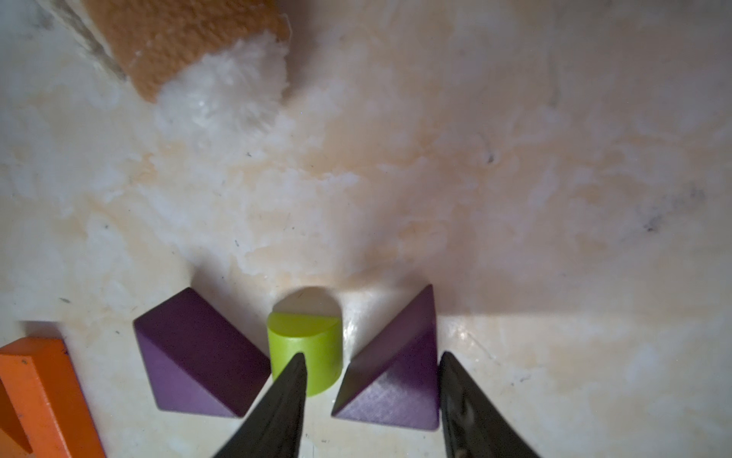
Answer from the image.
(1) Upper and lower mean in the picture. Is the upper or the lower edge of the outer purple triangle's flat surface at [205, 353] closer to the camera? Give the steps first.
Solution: Normal (right, down, forward): (0.64, -0.65, -0.40)
Result: Lower.
